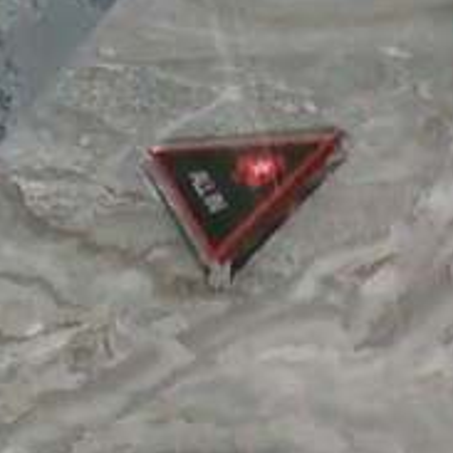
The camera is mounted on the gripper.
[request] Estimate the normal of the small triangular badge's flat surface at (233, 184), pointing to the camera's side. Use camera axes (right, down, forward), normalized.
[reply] (-0.20, -0.74, -0.65)
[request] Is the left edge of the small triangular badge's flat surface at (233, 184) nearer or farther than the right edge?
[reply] farther
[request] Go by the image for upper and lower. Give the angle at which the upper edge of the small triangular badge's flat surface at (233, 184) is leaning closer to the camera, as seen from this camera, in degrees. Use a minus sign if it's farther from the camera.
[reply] -51
